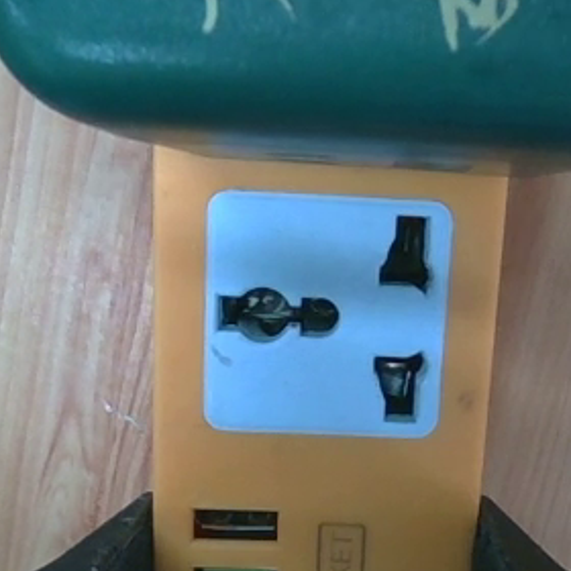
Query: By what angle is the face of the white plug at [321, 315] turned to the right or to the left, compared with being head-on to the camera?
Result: 1 deg left.
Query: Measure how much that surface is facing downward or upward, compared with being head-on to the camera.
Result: 13 deg down.
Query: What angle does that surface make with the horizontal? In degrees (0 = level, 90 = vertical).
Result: 6 deg.
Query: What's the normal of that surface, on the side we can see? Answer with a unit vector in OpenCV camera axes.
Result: x=-0.06, y=0.19, z=-0.98
